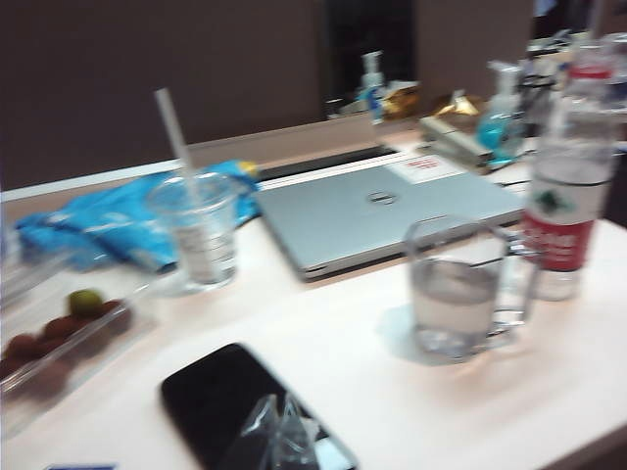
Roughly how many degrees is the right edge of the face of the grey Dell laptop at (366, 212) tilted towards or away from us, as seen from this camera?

towards by 1°

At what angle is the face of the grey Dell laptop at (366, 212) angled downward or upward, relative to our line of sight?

up by 62°

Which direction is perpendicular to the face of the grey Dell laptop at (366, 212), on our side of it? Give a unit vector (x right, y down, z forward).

x=-0.07, y=-0.86, z=-0.50

